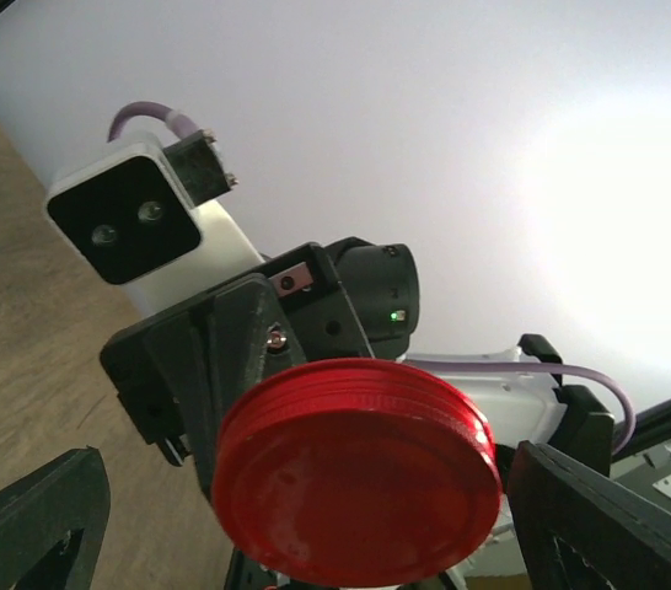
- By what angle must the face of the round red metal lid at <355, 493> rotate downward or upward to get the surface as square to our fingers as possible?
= Turn it 5° up.
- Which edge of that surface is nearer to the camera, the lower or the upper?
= Upper.
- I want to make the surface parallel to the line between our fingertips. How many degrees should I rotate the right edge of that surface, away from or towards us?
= Turn it 4° away from us.
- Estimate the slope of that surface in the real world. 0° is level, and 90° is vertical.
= 82°.
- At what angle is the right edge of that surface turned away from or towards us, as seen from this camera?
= 0°.
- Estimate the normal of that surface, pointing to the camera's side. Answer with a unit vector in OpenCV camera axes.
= (-0.02, 0.49, -0.87)
